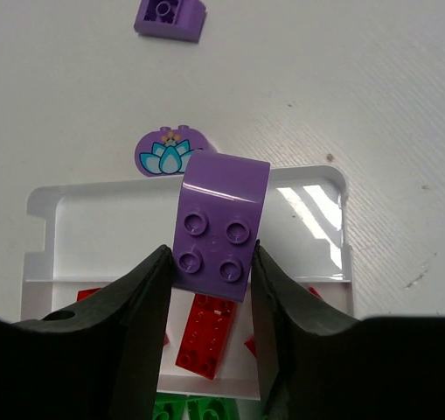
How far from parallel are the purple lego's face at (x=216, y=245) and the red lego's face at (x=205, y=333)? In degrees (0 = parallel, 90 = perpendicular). 24°
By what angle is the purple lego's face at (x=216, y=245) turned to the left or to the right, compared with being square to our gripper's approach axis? 7° left
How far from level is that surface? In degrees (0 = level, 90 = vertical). 21°
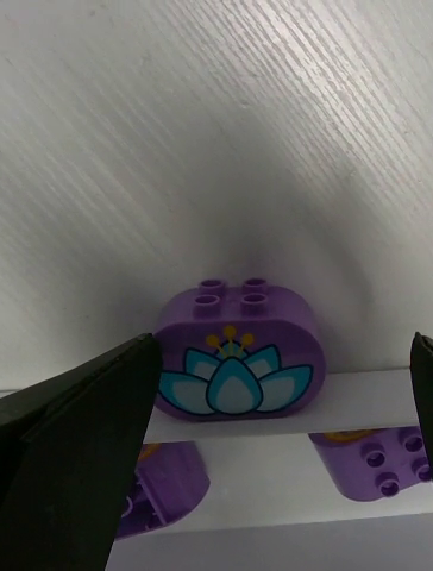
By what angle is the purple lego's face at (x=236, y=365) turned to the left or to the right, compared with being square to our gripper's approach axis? 5° right
